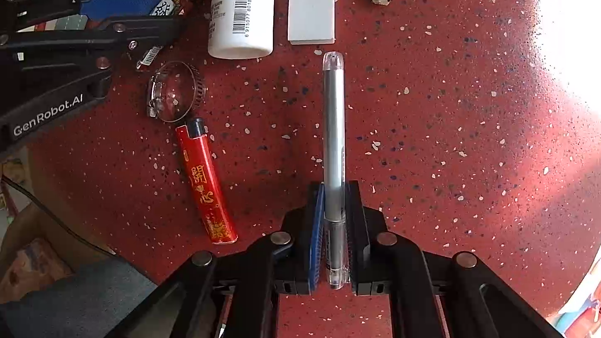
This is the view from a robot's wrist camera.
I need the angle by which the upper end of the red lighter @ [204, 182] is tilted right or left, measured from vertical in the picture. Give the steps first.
Ends: upper [189, 119]; lower [226, 244]
Result: left by 16°
